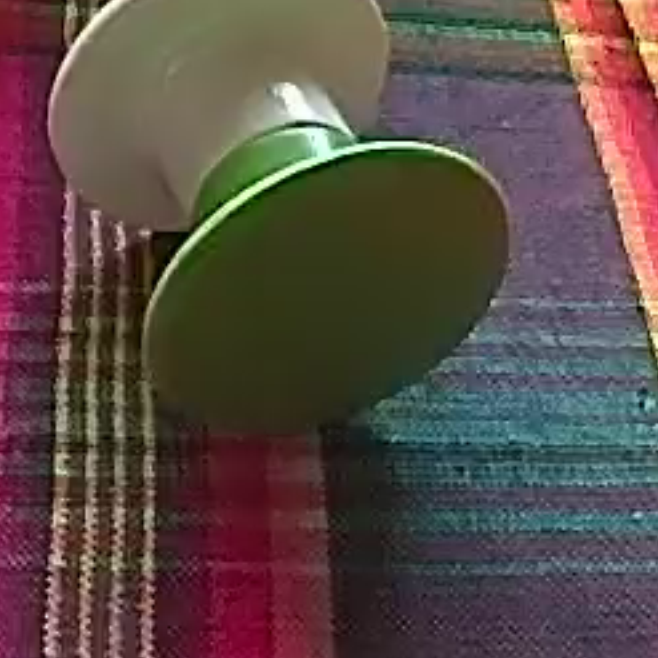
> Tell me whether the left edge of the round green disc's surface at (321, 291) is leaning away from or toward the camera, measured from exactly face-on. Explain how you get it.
Normal (right, down, forward): [0.33, 0.67, -0.67]
Result: Toward
